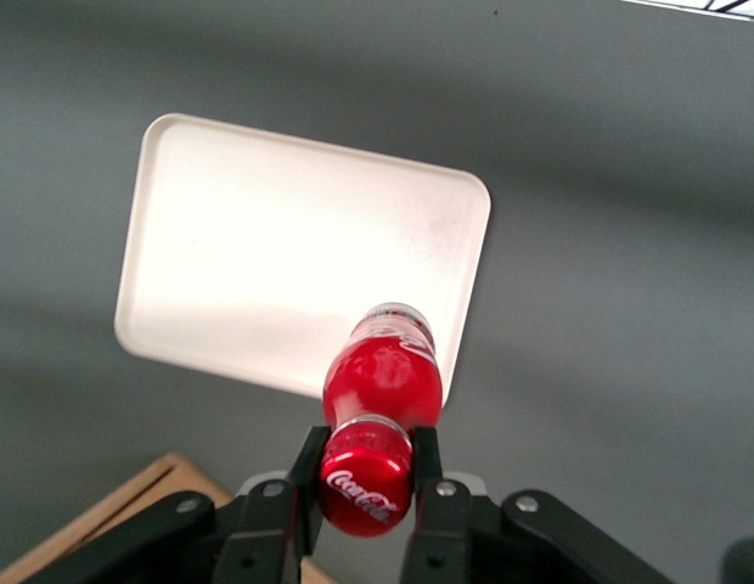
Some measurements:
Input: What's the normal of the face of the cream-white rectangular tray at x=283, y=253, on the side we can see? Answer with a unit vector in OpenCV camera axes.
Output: [-0.10, 0.08, -0.99]
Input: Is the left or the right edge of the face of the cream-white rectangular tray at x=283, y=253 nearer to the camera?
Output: The right edge.
